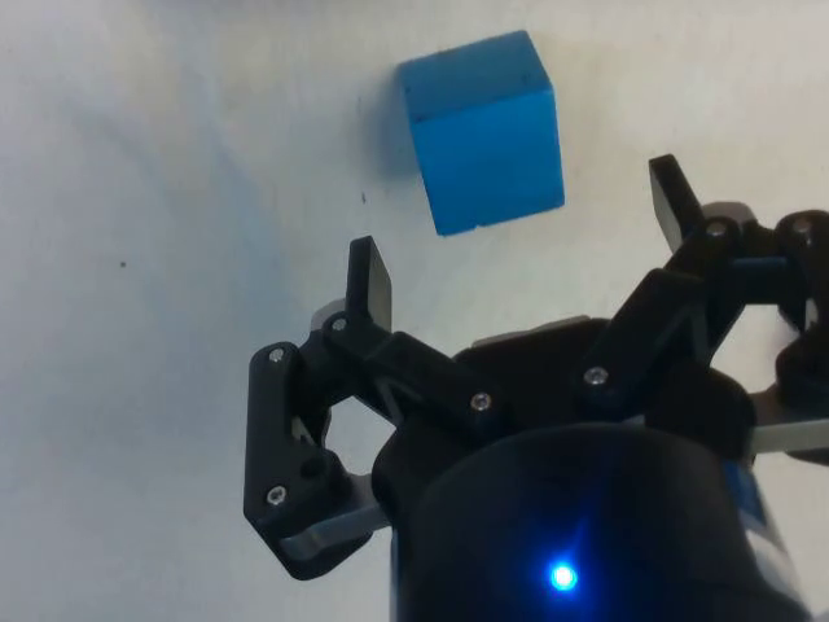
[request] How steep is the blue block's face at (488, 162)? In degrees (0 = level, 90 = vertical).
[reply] 1 deg
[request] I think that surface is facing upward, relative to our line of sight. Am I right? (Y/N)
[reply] N
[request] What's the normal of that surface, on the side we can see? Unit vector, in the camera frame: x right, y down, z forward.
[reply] [0.07, 0.64, -0.76]
